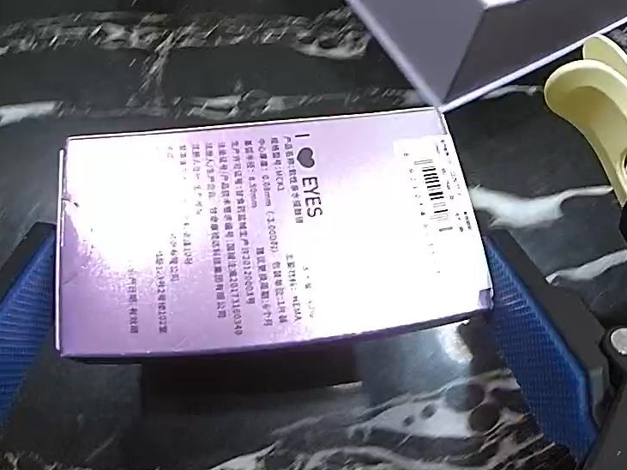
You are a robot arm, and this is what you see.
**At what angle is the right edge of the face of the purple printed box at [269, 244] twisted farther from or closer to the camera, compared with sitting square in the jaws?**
1 deg farther from the camera.

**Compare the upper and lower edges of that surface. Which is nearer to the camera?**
The lower edge.

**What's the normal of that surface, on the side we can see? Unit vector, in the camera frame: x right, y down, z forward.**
[0.12, -0.26, -0.96]

